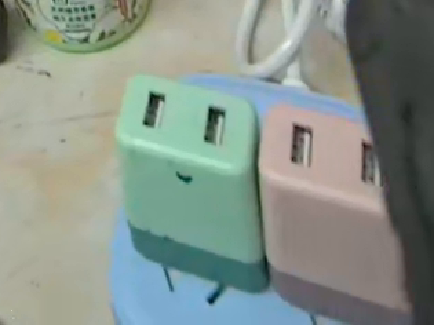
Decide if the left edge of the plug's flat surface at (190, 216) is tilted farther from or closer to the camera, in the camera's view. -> Farther.
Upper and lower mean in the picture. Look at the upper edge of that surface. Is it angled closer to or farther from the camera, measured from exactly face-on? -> Closer.
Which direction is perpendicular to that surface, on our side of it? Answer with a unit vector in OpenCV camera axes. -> [-0.23, 0.72, -0.65]
